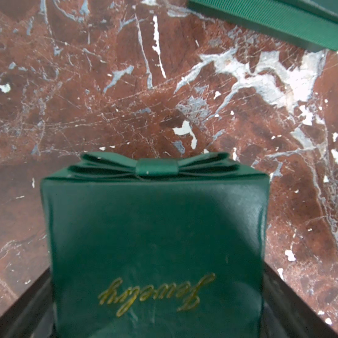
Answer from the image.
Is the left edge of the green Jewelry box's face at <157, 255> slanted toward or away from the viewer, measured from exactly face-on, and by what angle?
Toward the viewer by 1 degree

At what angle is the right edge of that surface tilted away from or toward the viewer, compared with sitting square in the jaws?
Away from the viewer by 3 degrees

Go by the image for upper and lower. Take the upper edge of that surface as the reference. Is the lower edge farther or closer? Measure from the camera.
Farther

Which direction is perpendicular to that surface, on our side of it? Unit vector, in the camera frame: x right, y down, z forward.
x=0.07, y=0.20, z=-0.98

